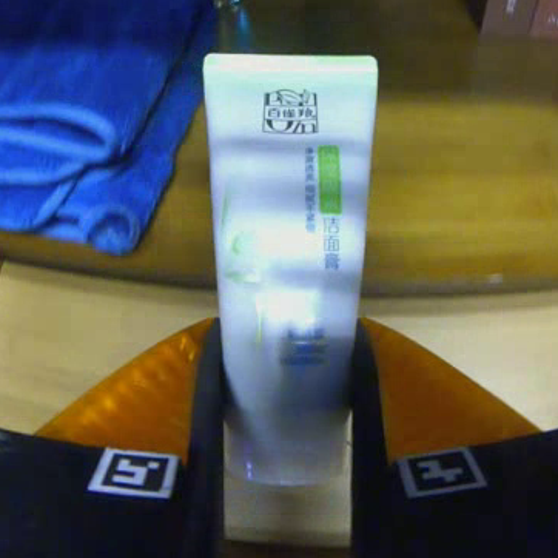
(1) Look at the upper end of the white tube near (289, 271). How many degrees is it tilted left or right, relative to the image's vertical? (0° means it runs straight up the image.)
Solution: 0°.
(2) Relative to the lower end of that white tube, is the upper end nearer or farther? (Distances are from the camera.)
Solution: Nearer.
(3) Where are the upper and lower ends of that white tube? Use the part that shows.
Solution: (287, 53) and (291, 484)
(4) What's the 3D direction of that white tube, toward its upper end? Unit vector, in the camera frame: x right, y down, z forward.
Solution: [-0.01, -0.91, -0.41]
